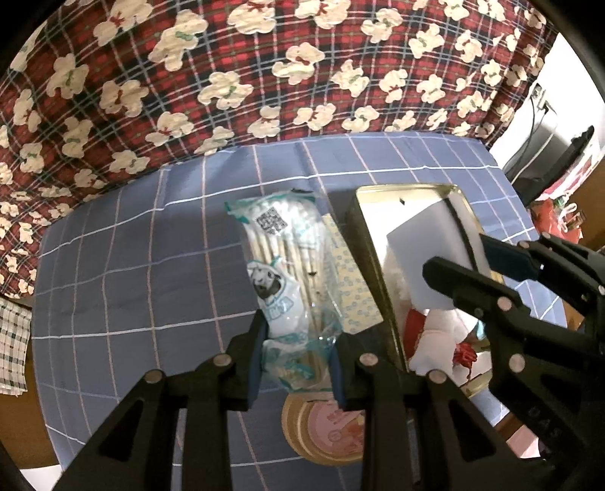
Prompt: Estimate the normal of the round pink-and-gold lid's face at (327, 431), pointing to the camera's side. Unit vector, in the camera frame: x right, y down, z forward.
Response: (0.04, -0.45, -0.89)

